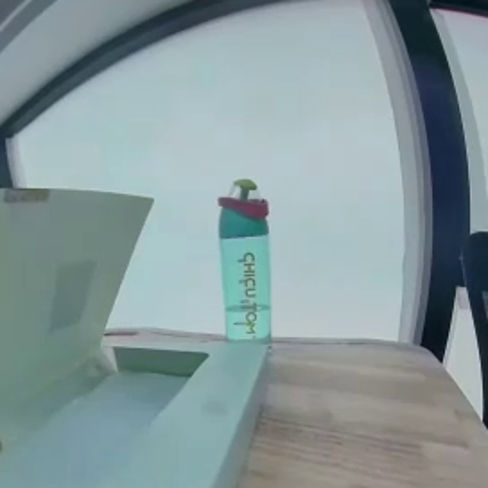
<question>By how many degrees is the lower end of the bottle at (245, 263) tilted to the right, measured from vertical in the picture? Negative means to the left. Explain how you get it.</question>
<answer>Ends: lower (246, 341); upper (240, 180)
Result: 2</answer>
